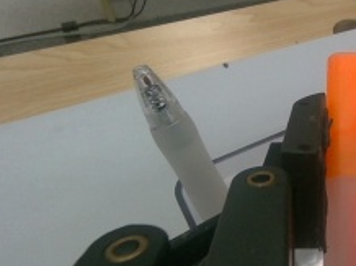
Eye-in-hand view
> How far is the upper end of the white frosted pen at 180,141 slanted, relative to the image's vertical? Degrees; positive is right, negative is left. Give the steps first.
Ends: upper 139,66; lower 219,211
Result: -29
